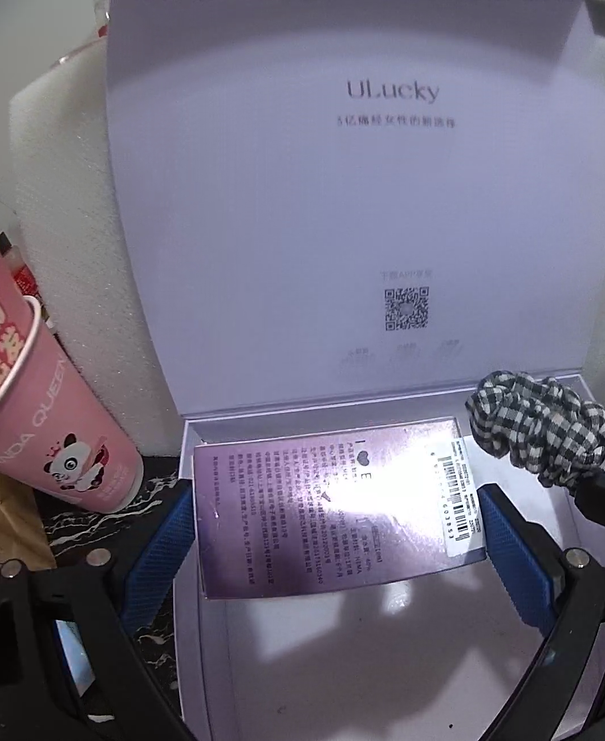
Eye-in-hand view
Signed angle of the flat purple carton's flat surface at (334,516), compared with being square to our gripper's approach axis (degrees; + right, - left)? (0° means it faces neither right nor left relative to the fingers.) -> 2
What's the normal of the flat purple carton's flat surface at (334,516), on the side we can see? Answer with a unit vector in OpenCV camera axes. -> [-0.05, -0.46, -0.89]
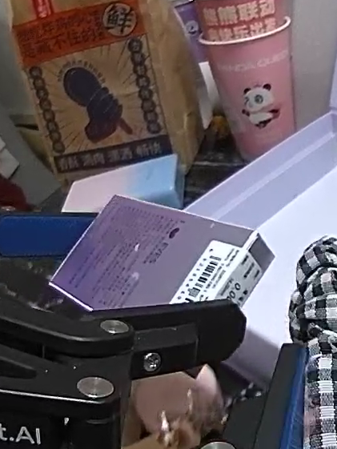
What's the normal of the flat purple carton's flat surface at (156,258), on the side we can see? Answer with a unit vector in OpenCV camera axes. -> [-0.54, -0.61, -0.57]
